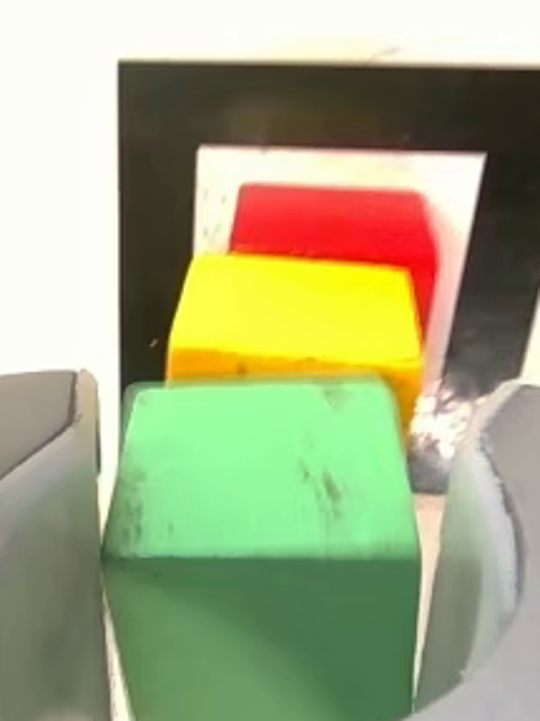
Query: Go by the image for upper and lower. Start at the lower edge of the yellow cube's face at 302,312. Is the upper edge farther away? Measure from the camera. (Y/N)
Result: Y
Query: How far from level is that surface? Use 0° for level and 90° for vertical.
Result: 89 degrees
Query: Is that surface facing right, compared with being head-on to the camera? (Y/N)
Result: Y
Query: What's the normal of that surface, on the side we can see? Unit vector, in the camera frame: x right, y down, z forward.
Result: (0.07, -0.88, -0.47)
